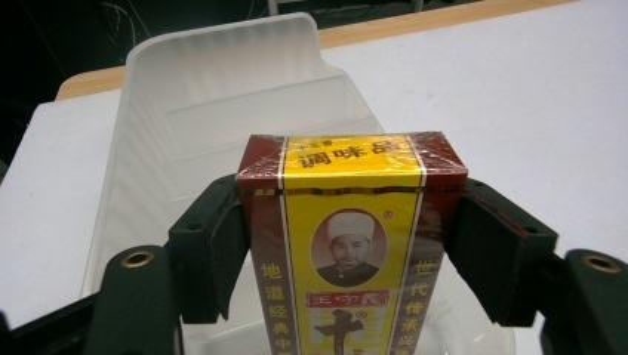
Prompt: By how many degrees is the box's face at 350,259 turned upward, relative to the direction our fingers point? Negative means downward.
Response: -11

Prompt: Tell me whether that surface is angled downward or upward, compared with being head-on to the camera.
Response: down

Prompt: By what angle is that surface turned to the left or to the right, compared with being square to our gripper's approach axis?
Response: right by 1 deg

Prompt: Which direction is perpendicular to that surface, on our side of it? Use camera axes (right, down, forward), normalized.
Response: (0.01, 0.48, -0.88)

